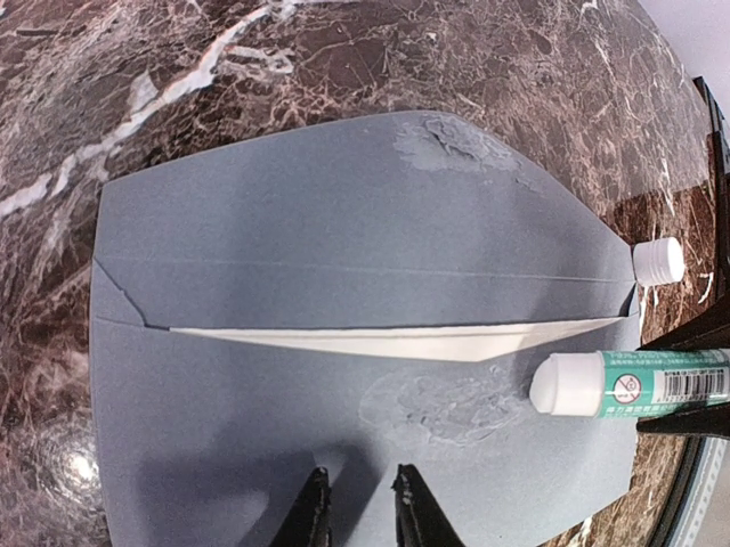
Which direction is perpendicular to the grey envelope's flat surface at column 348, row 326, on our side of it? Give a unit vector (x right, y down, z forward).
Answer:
[0.39, -0.14, -0.91]
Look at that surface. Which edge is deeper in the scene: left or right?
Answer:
Right
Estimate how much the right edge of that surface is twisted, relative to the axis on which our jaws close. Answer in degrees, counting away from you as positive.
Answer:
22
